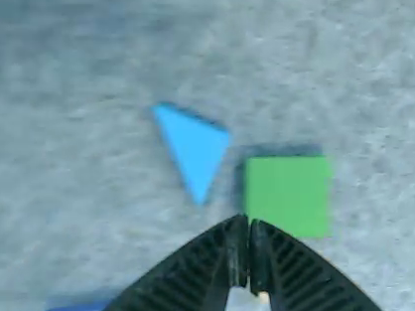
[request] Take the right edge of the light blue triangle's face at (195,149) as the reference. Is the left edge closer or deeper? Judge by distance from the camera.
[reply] deeper
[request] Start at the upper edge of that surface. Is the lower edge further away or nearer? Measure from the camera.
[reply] further away
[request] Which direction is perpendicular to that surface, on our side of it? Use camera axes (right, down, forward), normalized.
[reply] [-0.12, 0.22, -0.97]
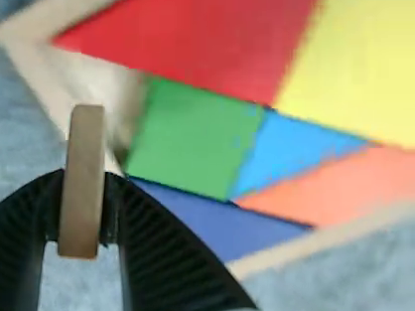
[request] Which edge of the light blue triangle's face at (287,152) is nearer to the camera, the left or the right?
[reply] left
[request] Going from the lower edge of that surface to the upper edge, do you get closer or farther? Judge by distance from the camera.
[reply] closer
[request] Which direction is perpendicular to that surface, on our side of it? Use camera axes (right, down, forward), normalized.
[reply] [0.17, 0.52, -0.84]
